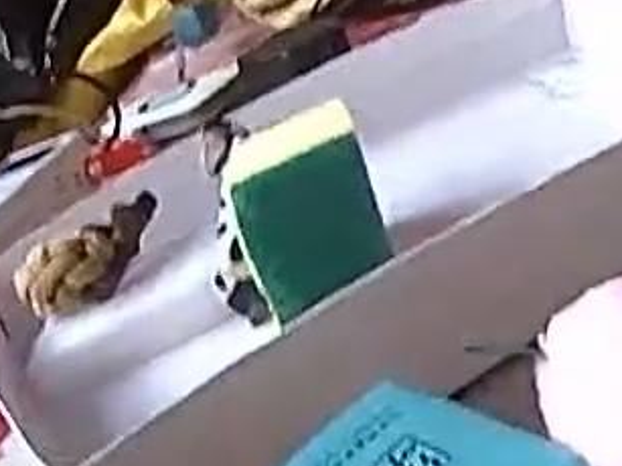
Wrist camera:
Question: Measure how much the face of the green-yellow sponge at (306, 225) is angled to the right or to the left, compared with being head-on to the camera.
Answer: 2° right

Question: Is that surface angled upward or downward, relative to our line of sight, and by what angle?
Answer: 23° down

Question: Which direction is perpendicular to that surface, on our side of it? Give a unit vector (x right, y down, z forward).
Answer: (0.04, 0.39, -0.92)

